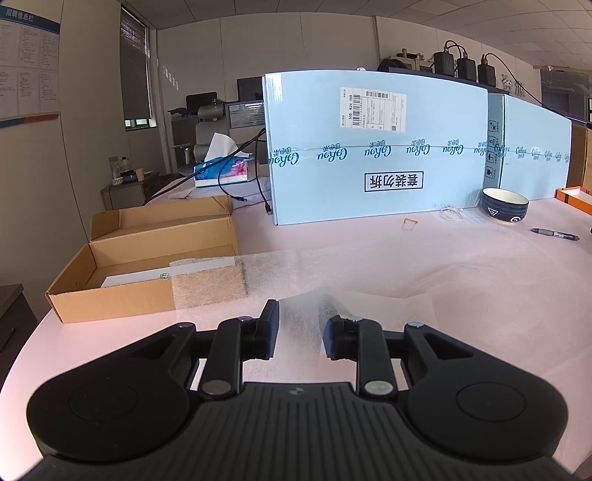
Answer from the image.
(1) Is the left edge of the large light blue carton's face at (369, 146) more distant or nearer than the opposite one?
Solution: nearer
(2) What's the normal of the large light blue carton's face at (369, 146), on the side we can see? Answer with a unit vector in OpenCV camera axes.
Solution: (0.10, 0.43, -0.90)
